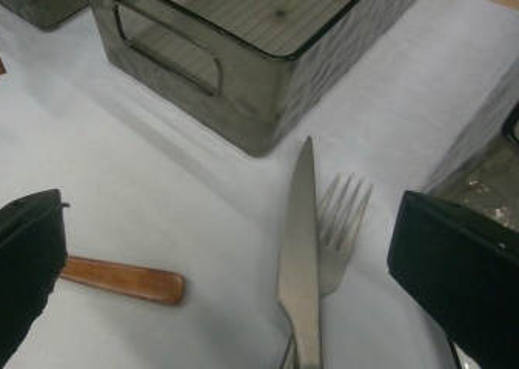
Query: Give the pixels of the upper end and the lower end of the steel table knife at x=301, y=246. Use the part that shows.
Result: x=301, y=137 and x=300, y=368
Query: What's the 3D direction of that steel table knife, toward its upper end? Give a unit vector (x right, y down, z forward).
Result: [0.06, -0.89, 0.45]
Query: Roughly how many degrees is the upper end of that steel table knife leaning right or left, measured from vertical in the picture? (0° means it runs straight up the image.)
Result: 0 degrees.
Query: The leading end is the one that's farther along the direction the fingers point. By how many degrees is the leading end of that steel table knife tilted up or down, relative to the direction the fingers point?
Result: Up by 46 degrees.
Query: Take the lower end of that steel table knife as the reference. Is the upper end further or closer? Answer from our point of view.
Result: Further.
